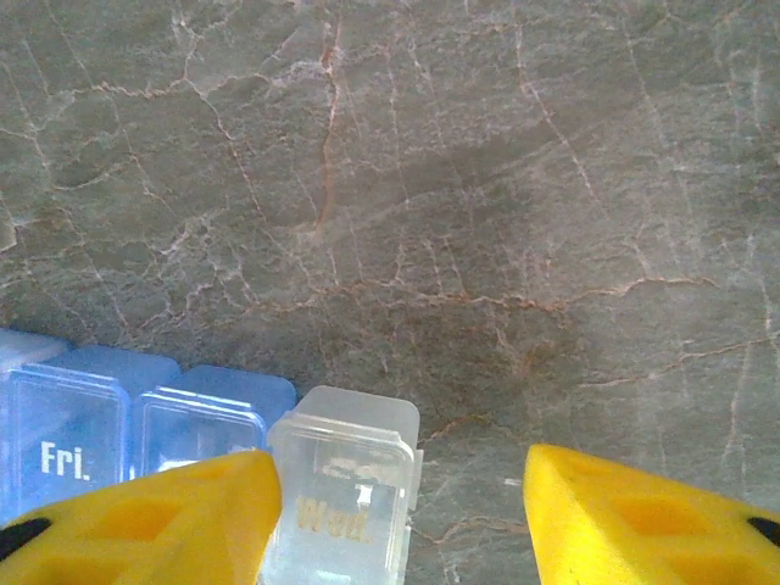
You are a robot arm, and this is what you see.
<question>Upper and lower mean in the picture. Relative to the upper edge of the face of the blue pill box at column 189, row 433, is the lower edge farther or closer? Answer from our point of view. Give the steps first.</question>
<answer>Normal (right, down, forward): (-0.14, 0.17, -0.98)
Result: farther</answer>
